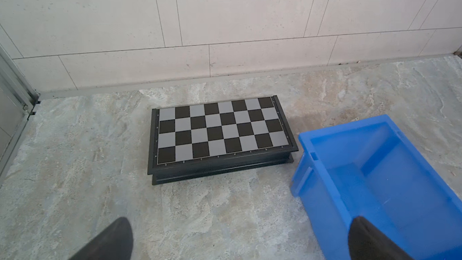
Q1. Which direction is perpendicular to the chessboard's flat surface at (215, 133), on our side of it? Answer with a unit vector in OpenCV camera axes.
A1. (0.01, -0.57, -0.82)

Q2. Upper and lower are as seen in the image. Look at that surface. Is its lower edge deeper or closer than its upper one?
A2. closer

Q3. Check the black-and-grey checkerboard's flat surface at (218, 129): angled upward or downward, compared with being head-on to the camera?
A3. up

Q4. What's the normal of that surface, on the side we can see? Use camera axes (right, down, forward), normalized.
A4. (0.01, -0.57, -0.82)

